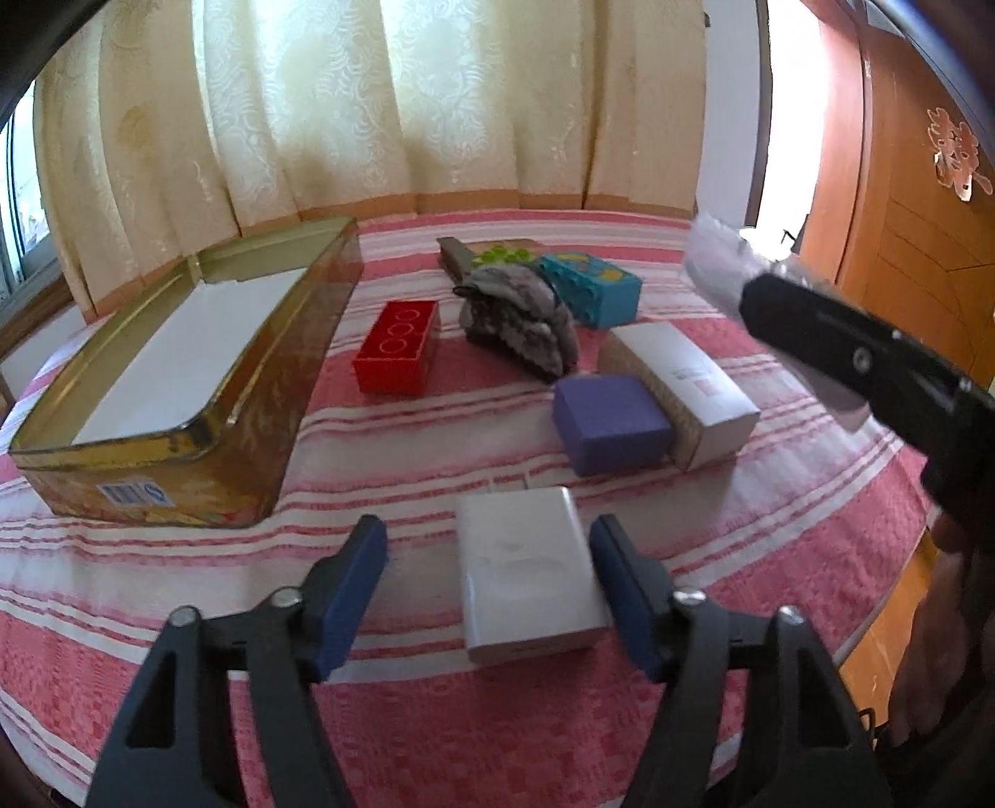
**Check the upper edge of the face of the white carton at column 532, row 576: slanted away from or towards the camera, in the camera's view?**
away

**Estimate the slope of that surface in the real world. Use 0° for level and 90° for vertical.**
3 degrees

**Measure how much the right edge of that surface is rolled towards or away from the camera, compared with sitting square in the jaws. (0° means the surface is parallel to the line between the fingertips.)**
away by 1 degree

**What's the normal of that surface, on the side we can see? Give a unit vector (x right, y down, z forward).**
x=0.05, y=-0.73, z=-0.68

